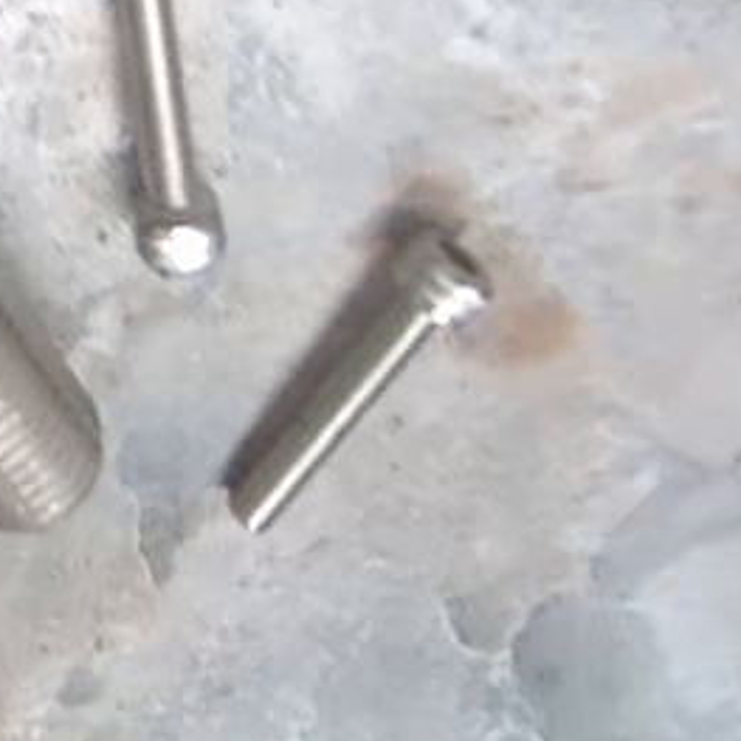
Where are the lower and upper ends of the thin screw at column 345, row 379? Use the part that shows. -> column 228, row 511 and column 462, row 247
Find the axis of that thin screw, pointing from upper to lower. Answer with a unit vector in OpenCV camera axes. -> [-0.62, 0.64, 0.45]
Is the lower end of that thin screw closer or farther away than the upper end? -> Farther away
